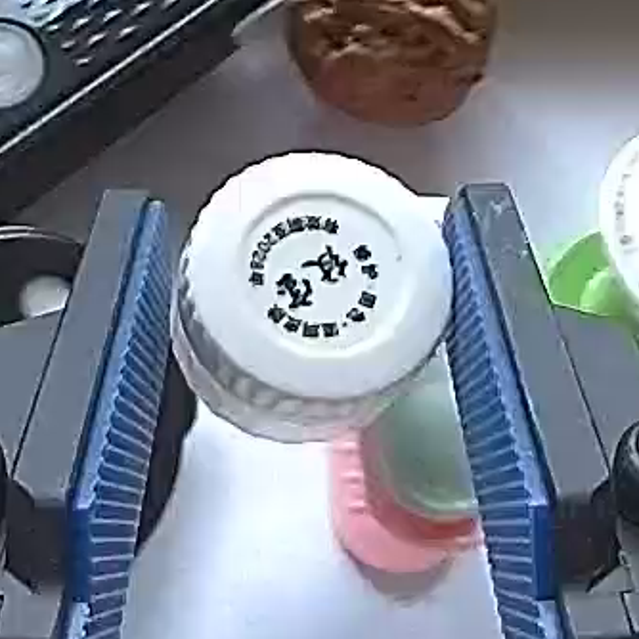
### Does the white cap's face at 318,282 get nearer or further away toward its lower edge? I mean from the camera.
Nearer

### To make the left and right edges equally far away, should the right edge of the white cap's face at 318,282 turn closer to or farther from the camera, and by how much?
Turn it closer to the camera by 5 degrees

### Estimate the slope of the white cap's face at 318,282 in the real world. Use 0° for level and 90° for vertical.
9 degrees

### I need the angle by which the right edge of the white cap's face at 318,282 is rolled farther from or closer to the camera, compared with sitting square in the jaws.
Farther from the camera by 3 degrees

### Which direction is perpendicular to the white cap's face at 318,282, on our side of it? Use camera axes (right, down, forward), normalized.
x=0.09, y=-0.26, z=-0.96

